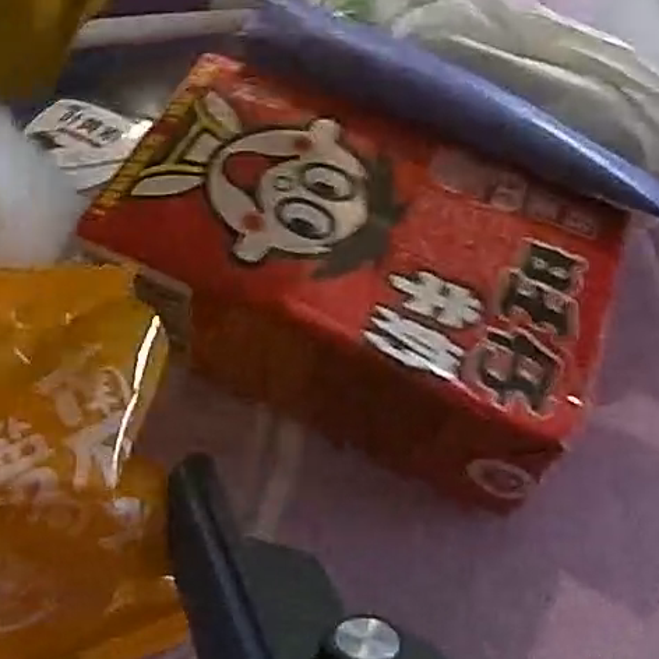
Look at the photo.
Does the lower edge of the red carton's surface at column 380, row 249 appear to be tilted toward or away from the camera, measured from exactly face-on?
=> Toward
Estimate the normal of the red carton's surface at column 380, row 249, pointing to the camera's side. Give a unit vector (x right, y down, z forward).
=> [0.14, -0.56, -0.82]
